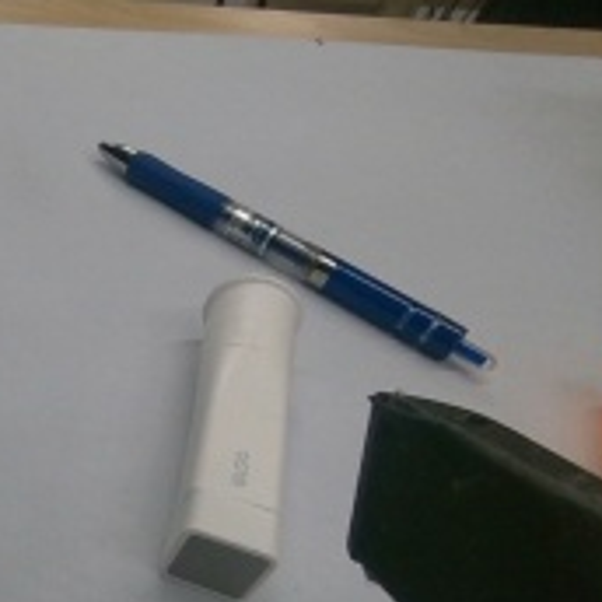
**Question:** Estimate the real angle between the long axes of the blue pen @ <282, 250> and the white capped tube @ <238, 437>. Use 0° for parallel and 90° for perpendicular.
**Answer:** 64 degrees.

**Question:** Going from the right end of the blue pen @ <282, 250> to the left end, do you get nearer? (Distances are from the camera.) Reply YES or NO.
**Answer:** NO

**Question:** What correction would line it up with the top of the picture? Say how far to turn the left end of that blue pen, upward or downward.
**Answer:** Turn it down by 29 degrees.

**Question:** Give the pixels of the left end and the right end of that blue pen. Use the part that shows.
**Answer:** <98, 146> and <487, 366>

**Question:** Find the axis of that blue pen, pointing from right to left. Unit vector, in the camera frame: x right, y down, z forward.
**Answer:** x=-0.83, y=-0.54, z=0.16

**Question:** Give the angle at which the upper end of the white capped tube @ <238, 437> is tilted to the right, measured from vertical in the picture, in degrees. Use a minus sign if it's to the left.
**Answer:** 7

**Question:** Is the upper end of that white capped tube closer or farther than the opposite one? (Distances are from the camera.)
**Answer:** Farther.

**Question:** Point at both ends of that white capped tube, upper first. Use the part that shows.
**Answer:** <256, 278> and <219, 595>

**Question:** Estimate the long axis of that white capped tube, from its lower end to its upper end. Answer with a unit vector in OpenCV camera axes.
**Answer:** x=0.01, y=-0.59, z=0.80

